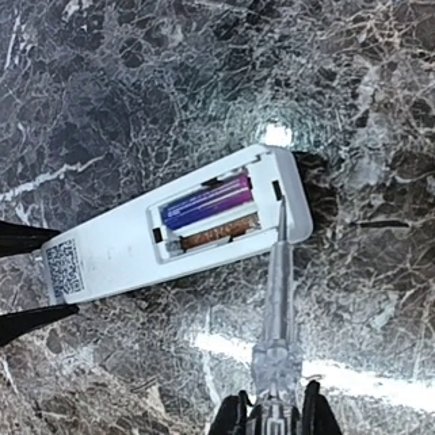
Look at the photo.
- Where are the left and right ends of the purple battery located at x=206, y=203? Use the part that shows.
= x=162, y=220 and x=251, y=186
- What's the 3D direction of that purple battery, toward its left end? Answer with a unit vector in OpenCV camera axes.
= (-0.80, 0.29, 0.53)
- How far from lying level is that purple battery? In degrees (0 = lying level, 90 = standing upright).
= 2°
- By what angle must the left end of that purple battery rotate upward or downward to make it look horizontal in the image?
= turn it 21° up
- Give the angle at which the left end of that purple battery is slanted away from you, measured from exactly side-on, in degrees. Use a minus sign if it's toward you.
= 33
